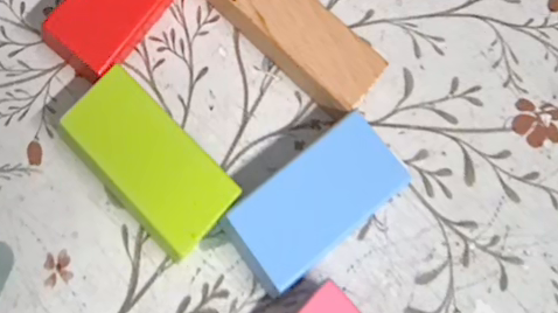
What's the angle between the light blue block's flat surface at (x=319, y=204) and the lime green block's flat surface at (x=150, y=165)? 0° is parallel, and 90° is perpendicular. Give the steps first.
Normal (right, down, forward): [0.24, -0.24, -0.94]
Other normal: [0.22, -0.24, -0.94]
Result: 1 degree
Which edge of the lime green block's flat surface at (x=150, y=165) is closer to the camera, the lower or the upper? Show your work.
Normal (right, down, forward): [0.22, -0.24, -0.94]
Result: lower
